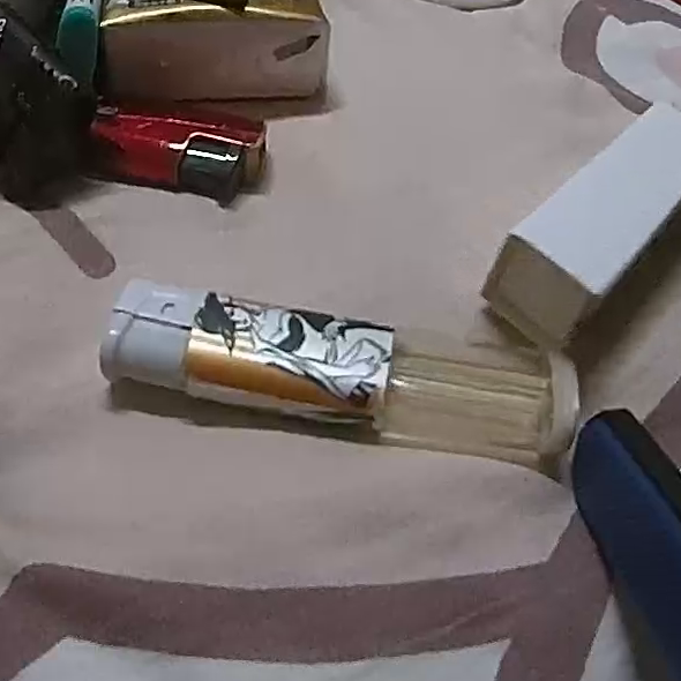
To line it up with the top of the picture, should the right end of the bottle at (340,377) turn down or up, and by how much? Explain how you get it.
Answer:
Ends: right (573,422); left (108,320)
Result: turn it 12 degrees up
